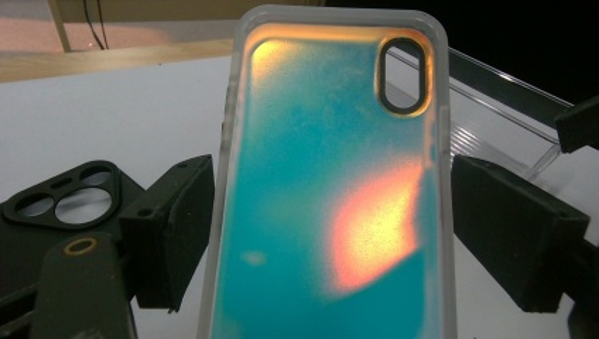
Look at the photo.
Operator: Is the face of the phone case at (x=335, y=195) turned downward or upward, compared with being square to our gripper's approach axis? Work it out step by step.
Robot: Normal (right, down, forward): [-0.02, -0.16, -0.99]
Fingers: [0.00, -0.30, 0.95]
Result: Upward.
